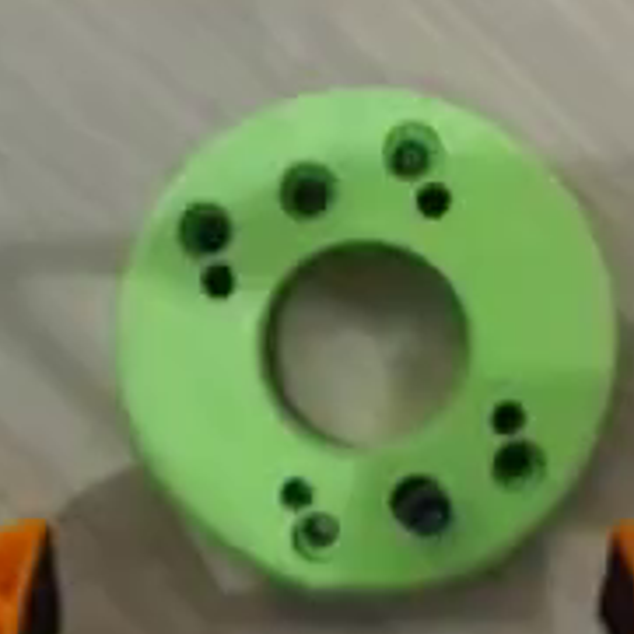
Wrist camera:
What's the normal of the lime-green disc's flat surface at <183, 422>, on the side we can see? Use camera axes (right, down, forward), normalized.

(-0.04, -0.01, -1.00)

